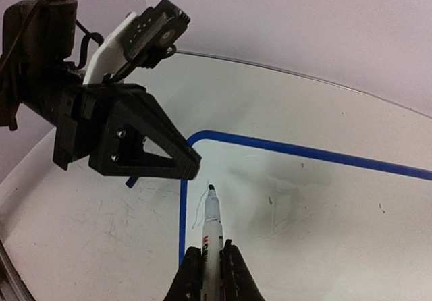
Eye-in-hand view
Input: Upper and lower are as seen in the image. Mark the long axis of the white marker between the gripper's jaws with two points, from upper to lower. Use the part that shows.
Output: 212,185 and 211,300
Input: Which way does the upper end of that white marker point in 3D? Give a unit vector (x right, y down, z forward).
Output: (-0.01, -0.39, 0.92)
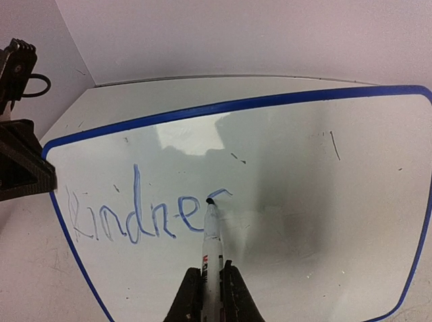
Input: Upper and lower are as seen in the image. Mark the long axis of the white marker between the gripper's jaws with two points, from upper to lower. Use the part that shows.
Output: 212,198 and 212,321
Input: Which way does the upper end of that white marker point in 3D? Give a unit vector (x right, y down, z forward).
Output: (-0.01, -0.22, 0.97)
